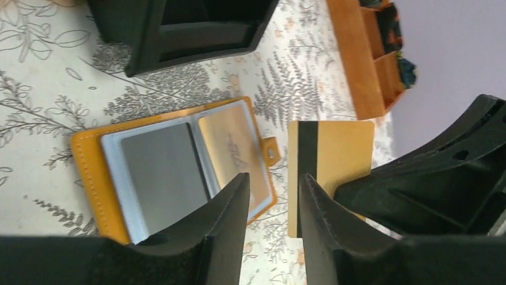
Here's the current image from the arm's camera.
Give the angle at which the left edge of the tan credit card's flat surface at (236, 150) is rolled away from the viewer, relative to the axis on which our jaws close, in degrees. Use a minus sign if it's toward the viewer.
-56
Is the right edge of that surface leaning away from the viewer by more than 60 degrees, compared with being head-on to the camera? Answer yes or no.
no
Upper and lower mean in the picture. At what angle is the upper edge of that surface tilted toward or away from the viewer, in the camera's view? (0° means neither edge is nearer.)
away by 10 degrees
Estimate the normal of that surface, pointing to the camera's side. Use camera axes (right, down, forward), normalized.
(0.78, -0.13, -0.61)
